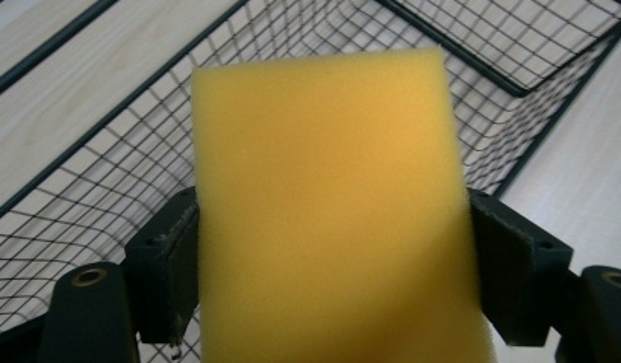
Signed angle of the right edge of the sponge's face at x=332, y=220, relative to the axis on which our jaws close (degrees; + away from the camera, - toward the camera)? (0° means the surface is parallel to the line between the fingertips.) 0
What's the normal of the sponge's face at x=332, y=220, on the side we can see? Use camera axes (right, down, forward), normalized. x=0.02, y=-0.14, z=-0.99
